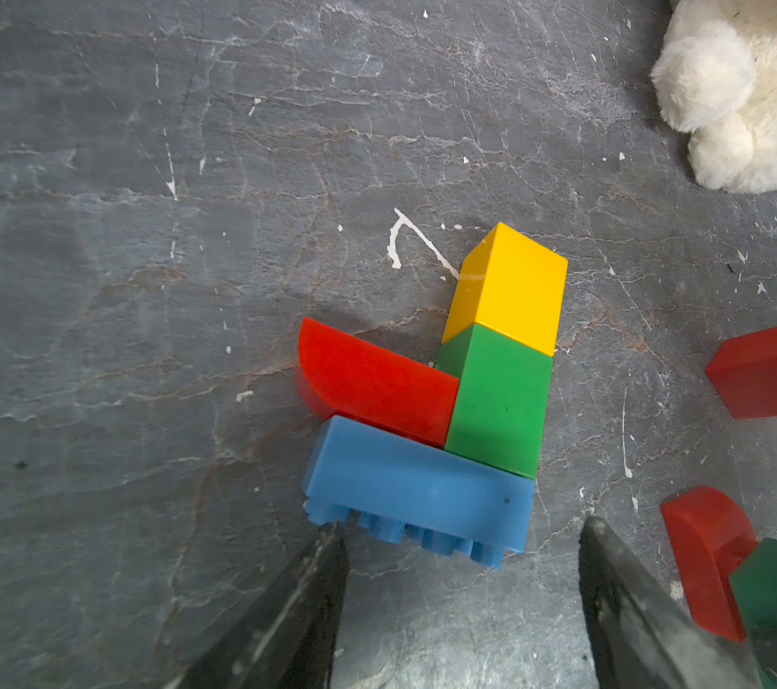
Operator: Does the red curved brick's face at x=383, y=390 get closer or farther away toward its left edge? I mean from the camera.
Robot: closer
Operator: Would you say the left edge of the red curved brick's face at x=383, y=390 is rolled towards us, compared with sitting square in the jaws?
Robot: yep
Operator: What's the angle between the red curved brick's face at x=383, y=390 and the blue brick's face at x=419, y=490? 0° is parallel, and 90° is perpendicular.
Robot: 2°
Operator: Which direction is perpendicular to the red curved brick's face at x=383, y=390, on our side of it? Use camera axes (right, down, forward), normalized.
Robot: x=0.25, y=-0.22, z=-0.94
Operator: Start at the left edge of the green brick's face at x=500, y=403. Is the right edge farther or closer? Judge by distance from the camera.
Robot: farther
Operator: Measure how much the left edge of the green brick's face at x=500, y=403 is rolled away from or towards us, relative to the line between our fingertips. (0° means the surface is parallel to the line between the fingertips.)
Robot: towards by 24°
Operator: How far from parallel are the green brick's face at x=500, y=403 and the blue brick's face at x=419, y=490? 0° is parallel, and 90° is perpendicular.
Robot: 2°
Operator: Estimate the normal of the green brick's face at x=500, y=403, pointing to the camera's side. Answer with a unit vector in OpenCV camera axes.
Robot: x=0.24, y=-0.23, z=-0.94
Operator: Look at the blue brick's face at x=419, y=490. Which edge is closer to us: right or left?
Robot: left
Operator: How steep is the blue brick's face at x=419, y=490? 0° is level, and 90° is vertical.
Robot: 3°
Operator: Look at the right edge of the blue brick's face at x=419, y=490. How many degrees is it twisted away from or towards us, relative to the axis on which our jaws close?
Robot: away by 24°
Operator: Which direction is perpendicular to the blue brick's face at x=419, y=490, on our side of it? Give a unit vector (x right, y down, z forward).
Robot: x=0.22, y=-0.19, z=-0.95
